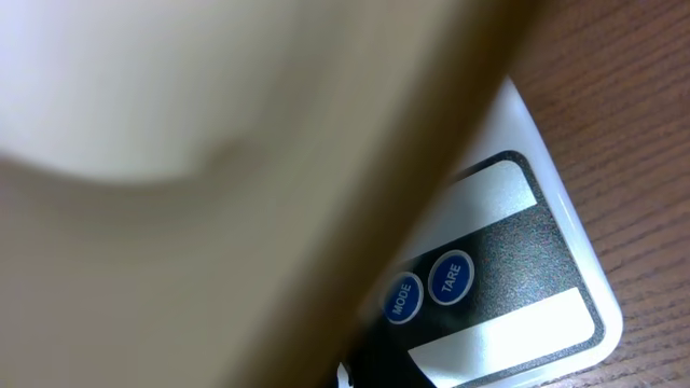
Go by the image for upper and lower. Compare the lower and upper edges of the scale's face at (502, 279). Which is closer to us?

upper

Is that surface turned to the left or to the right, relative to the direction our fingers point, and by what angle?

left by 9 degrees

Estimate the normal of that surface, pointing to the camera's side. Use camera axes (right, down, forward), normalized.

x=-0.16, y=0.16, z=-0.97

